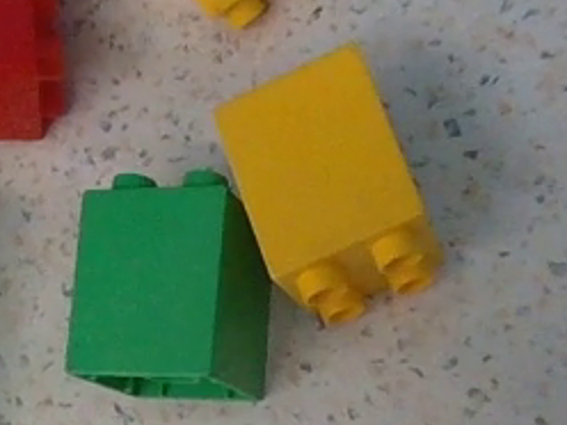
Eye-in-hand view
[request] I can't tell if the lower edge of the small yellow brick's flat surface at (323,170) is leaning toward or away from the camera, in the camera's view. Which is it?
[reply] Toward the camera
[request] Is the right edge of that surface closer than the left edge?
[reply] Yes
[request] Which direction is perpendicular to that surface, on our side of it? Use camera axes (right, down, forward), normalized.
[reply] x=-0.29, y=-0.32, z=-0.90
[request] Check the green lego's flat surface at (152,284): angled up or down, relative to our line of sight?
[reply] Up
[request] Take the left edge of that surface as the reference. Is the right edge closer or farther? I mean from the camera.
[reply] Closer
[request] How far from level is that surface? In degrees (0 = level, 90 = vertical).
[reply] 0 deg
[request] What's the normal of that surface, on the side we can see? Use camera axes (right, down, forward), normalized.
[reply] x=-0.29, y=-0.34, z=-0.90
